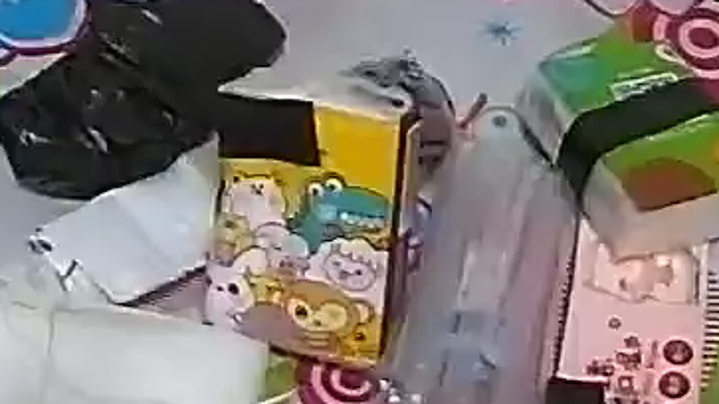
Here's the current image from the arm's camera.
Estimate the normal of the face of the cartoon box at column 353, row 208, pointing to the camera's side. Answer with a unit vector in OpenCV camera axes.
x=-0.35, y=0.35, z=-0.87
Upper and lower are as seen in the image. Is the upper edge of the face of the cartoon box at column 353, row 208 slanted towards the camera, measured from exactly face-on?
yes
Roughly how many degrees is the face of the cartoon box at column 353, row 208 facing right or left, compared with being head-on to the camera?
22° left
